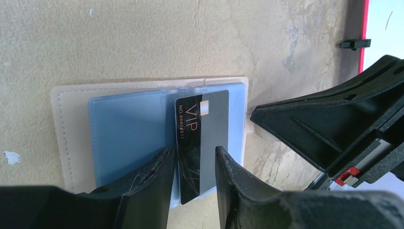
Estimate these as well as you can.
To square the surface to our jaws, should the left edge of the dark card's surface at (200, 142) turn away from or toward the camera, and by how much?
turn it 43 deg away from the camera
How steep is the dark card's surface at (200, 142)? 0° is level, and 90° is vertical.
2 deg
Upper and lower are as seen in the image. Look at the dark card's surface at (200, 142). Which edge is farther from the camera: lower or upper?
lower
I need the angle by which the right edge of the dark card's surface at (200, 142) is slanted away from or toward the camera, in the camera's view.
45 deg away
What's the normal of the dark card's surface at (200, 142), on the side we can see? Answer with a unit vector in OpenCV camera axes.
(0.68, 0.19, -0.71)
